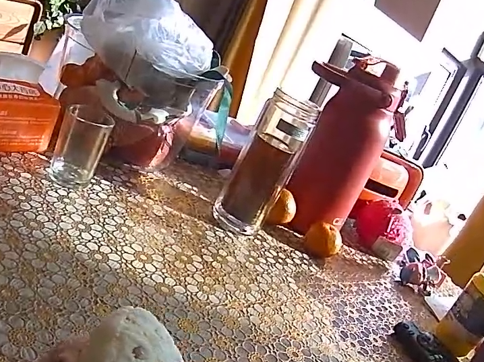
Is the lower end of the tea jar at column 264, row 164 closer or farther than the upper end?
Farther.
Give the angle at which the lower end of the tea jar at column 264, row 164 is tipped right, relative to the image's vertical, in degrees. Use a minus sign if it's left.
-27
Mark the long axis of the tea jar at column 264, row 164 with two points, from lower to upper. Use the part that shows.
column 229, row 232 and column 298, row 95
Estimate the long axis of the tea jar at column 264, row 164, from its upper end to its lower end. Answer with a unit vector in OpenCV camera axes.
x=-0.43, y=0.83, z=0.35
